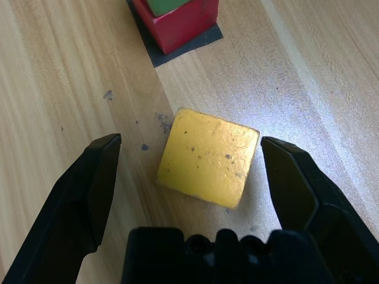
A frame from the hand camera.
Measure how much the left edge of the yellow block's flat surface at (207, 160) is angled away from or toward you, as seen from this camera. 2 degrees away from me.
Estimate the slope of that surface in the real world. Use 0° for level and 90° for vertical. 1 degree.
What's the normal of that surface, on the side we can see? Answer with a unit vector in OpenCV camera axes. (-0.10, -0.12, -0.99)
